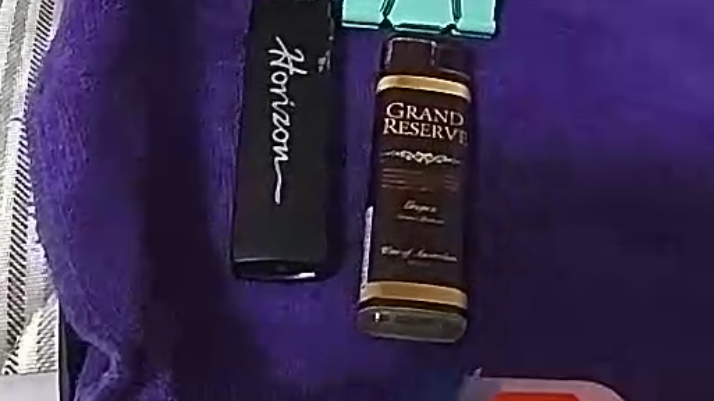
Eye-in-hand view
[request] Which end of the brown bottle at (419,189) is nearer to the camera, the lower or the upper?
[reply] lower
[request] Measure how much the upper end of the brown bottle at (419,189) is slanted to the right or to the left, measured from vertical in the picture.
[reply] 1 degree right
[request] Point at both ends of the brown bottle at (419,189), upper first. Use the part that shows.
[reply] (424,36) and (417,343)
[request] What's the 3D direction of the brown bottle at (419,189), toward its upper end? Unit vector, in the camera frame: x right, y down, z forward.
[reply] (0.05, -0.85, 0.53)
